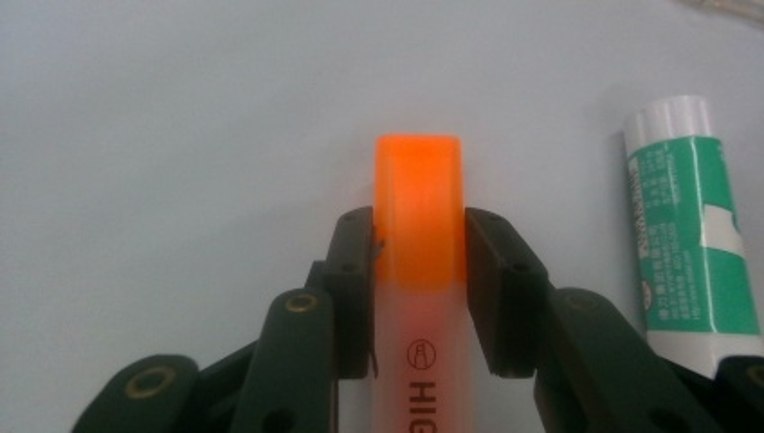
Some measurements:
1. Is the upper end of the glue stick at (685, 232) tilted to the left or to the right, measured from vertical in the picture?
Left
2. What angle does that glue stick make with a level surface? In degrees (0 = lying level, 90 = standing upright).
1 degree
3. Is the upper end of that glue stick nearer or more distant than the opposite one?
More distant
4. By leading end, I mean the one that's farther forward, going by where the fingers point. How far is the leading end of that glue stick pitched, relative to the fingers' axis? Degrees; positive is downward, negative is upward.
-57
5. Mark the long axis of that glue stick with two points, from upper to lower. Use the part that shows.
(660, 100) and (713, 376)
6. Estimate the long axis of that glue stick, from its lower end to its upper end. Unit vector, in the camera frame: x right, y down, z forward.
(0.03, -0.96, 0.27)
